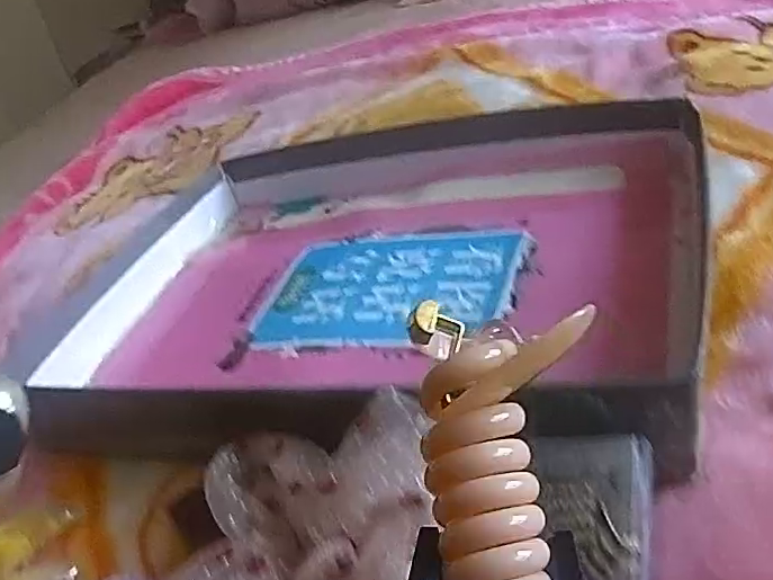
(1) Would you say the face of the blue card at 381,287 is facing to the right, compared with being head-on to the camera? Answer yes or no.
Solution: no
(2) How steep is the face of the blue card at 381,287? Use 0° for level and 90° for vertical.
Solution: 2°
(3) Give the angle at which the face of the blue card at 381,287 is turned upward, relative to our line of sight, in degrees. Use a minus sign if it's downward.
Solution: 57
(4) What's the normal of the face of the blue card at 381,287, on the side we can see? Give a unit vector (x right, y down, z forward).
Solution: x=-0.29, y=-0.80, z=-0.52
